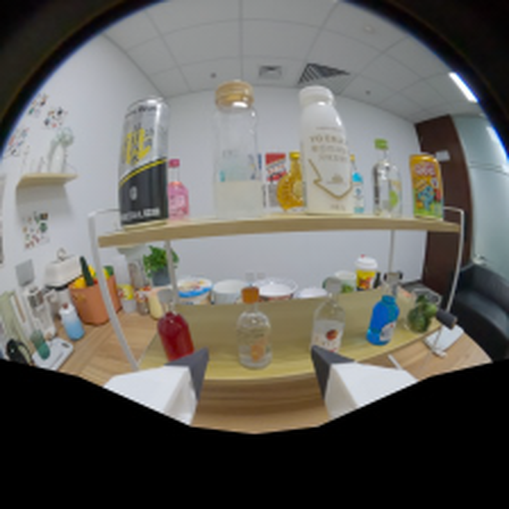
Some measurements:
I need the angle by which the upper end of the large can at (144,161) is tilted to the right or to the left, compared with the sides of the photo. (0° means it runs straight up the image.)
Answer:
right by 4°
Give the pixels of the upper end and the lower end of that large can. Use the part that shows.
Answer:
(152,99) and (144,226)
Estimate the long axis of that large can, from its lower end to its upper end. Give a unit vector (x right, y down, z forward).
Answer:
[-0.02, -0.97, -0.23]
